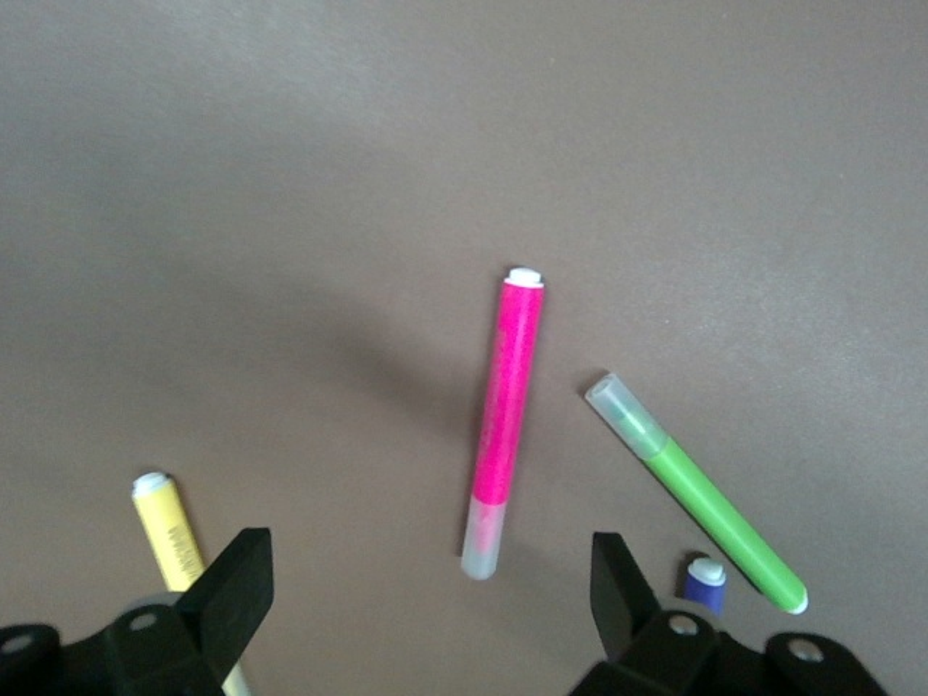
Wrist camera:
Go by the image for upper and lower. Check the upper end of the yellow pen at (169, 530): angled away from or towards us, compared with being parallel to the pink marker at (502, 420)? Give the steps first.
Ends: upper (146, 473); lower (191, 587)
Axis, lower to upper (right, down, forward): [-0.27, -0.95, -0.15]
Other ends: upper (524, 268); lower (477, 579)
Other axis, lower to upper: [0.13, -0.97, -0.23]
Result: Away from us.
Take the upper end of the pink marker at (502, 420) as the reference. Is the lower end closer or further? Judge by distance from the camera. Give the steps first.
Ends: lower (477, 579); upper (524, 268)
Axis, upper to lower (right, down, forward): [-0.13, 0.97, 0.23]
Result: Further.
